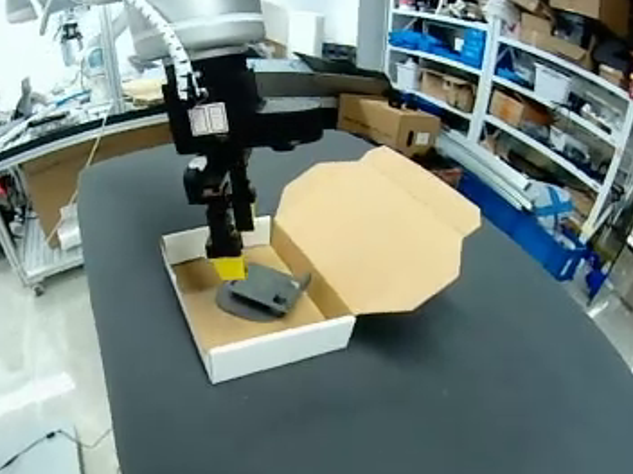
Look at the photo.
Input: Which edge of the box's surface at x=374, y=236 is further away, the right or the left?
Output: left
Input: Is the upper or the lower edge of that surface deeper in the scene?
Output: upper
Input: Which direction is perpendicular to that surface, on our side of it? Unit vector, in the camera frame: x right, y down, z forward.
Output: [-0.35, -0.63, -0.69]
